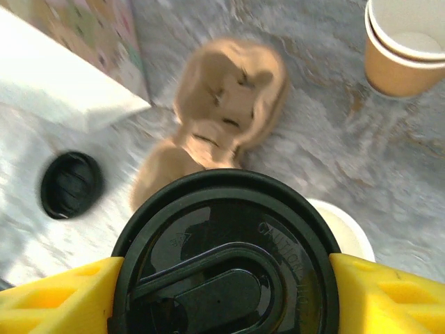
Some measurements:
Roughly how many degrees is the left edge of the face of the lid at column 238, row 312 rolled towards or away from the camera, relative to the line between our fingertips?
0 degrees.
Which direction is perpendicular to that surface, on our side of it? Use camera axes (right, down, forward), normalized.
[-0.02, -0.26, -0.97]
